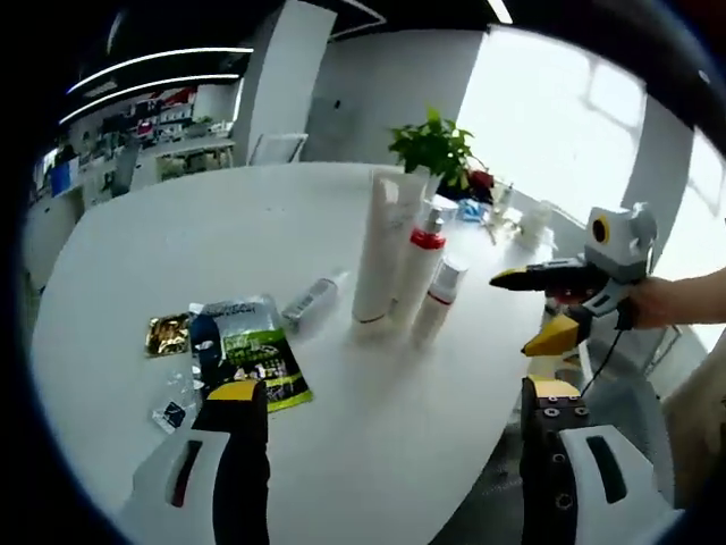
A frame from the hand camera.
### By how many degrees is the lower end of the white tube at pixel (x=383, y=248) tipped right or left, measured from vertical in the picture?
13° left

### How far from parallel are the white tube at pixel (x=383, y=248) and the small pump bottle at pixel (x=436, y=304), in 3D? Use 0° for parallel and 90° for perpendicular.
2°

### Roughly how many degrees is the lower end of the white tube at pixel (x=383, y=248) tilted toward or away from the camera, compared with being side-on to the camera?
28° away

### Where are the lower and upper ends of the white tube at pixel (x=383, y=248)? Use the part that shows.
(x=366, y=324) and (x=401, y=172)

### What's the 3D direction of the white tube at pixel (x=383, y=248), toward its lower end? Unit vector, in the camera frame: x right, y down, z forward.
x=-0.16, y=0.84, z=0.52

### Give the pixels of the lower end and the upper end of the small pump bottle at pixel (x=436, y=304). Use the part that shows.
(x=416, y=346) and (x=456, y=261)

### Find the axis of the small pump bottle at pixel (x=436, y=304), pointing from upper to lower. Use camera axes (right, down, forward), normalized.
x=-0.18, y=0.82, z=0.54

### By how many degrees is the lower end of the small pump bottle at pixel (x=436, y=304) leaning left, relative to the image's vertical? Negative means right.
25

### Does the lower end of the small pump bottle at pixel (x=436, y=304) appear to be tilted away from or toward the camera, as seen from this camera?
away

